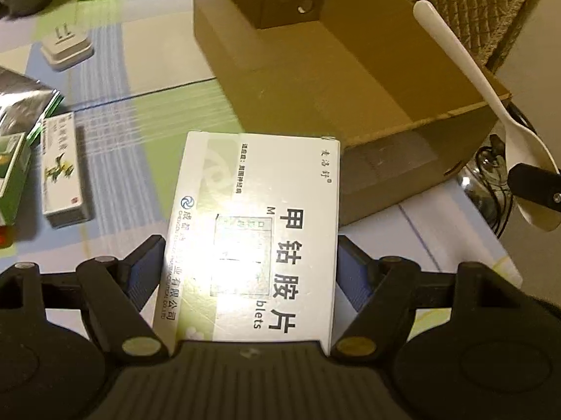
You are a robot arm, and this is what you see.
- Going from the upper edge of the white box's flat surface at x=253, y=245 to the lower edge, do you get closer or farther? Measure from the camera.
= Closer.
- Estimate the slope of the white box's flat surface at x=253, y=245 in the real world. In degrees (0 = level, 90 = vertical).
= 13 degrees.
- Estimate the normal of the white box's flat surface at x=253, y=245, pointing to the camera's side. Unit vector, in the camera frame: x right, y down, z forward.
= x=0.02, y=-0.35, z=-0.94
